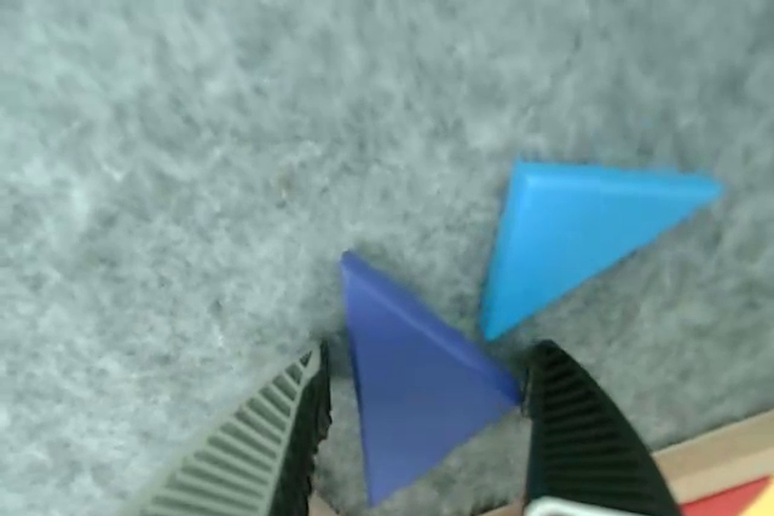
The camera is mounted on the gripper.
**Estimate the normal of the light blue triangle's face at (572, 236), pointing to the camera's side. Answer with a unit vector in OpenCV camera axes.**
[-0.01, 0.46, -0.89]

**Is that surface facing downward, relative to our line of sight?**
yes

